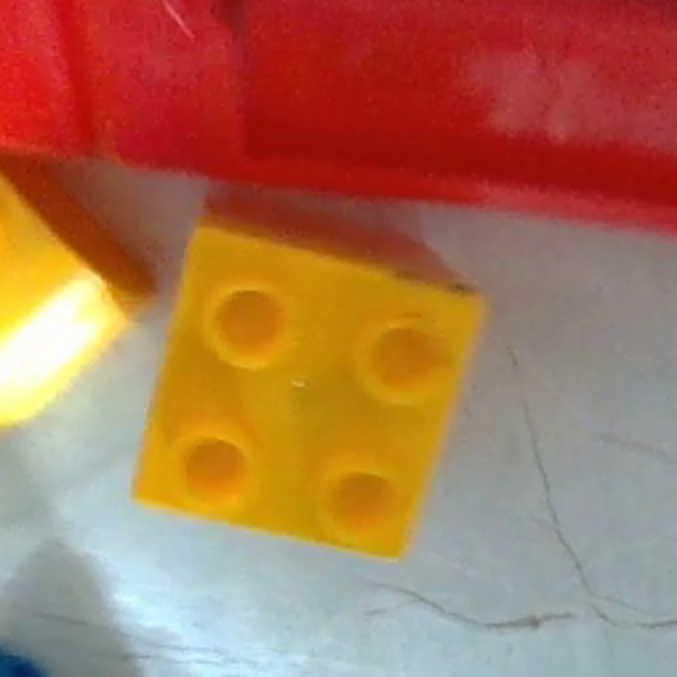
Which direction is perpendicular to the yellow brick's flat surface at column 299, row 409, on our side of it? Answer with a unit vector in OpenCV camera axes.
(-0.01, 0.19, -0.98)
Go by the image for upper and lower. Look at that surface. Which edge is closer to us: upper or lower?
upper
